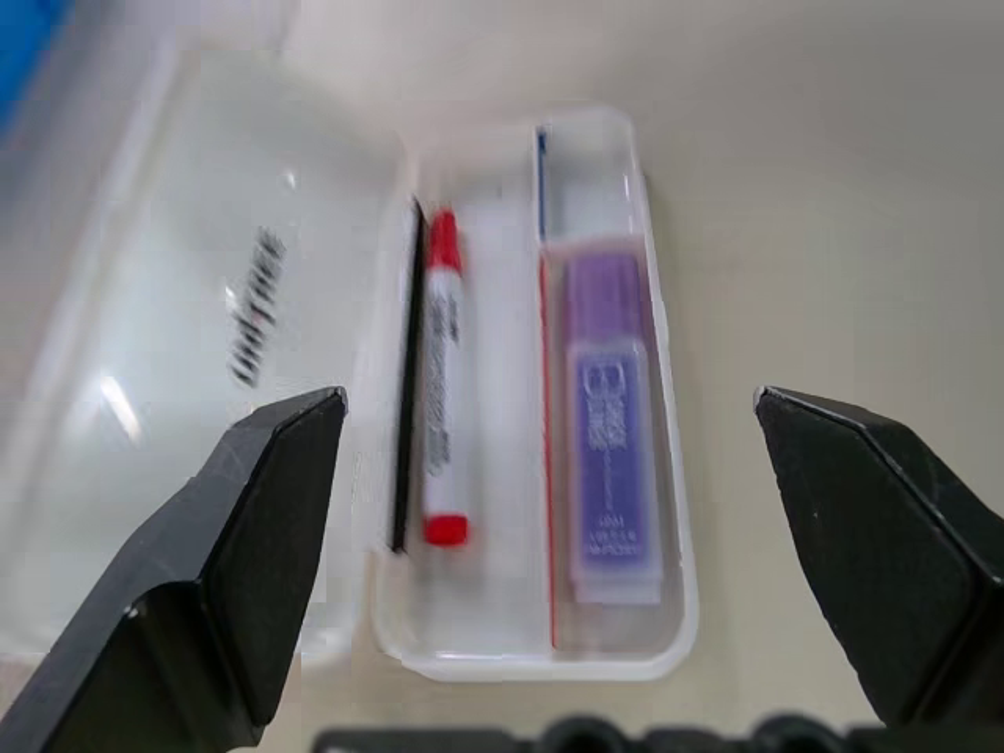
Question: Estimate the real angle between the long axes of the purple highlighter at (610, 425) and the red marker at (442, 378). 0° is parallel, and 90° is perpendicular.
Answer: 4°

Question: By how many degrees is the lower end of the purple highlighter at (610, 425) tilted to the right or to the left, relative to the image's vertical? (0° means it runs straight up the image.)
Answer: 2° right

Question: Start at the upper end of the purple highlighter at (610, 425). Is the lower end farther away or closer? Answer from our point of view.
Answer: closer

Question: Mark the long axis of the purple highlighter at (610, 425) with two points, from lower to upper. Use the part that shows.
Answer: (617, 604) and (602, 253)

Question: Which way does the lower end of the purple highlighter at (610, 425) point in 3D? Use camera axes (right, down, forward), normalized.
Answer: (-0.04, 0.89, -0.45)

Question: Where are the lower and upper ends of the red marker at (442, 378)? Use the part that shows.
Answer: (441, 547) and (444, 210)

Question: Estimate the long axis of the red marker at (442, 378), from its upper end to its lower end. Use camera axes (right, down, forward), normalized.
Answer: (0.03, 0.90, -0.44)

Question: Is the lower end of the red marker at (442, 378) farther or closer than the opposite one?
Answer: closer

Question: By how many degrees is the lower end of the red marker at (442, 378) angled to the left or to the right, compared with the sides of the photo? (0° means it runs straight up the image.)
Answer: 0°

